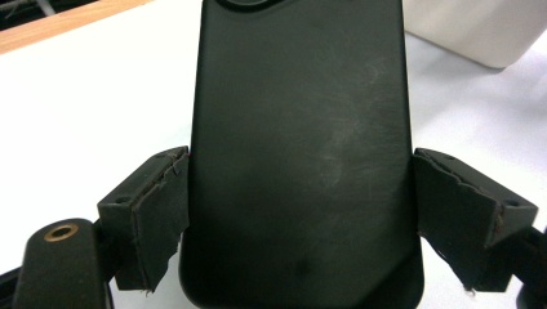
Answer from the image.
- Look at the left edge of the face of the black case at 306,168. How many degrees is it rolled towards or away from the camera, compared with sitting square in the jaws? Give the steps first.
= Normal (right, down, forward): (0.04, -0.15, -0.99)
Line between the fingertips: (1.00, 0.00, 0.00)
Result: Towards by 3°.
